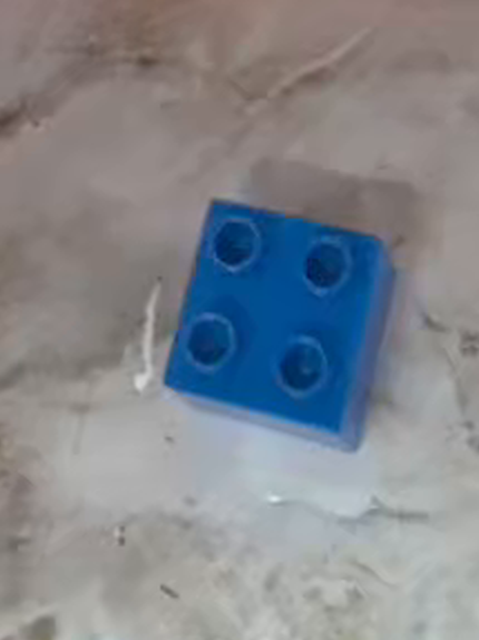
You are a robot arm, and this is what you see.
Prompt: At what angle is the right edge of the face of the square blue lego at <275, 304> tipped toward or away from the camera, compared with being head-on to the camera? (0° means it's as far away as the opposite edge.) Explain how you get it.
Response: Normal (right, down, forward): x=-0.22, y=-0.22, z=-0.95
Result: toward by 12 deg

